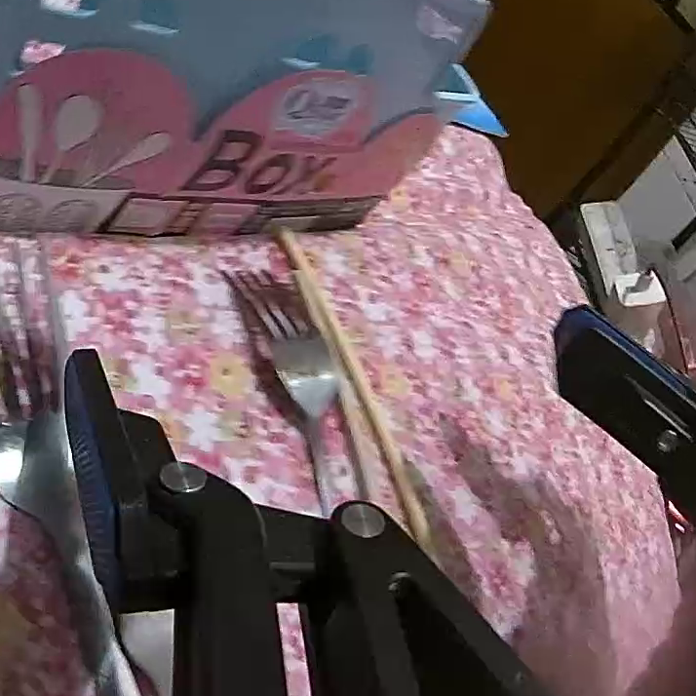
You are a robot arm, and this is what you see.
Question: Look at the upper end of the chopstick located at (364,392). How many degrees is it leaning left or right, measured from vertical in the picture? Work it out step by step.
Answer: Ends: upper (280,230); lower (431,558)
Result: 25 deg left.

